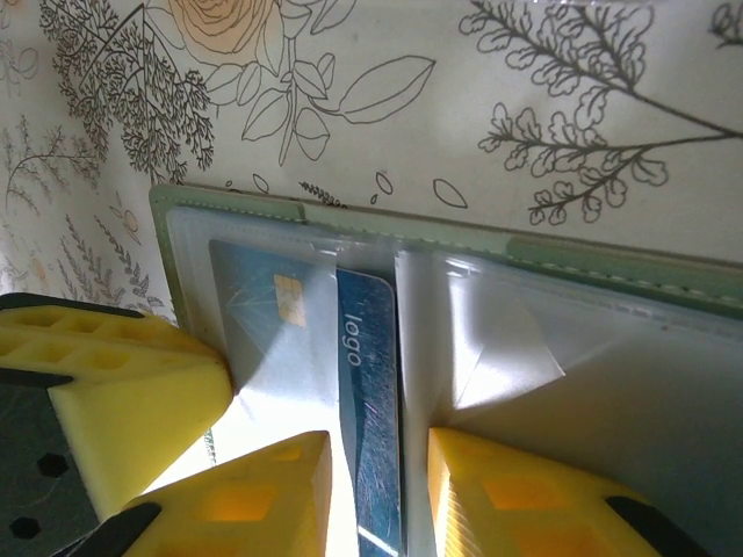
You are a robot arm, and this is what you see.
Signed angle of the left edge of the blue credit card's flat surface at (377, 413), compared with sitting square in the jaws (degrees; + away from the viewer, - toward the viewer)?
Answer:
36
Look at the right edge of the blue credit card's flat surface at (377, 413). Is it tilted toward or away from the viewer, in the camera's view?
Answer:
Toward the viewer.
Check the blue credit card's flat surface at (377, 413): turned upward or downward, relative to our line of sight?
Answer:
Downward.
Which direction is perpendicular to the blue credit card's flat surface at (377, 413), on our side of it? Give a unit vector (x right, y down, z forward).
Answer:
(-0.59, 0.33, -0.74)
